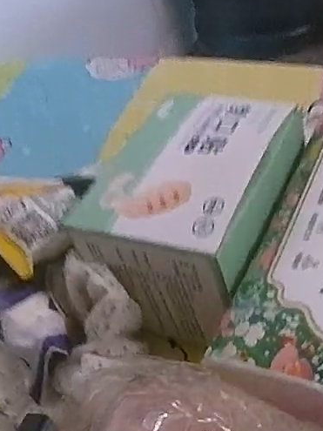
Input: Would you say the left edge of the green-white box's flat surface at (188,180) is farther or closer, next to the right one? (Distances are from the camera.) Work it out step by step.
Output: Normal (right, down, forward): (-0.30, -0.68, -0.66)
Result: farther
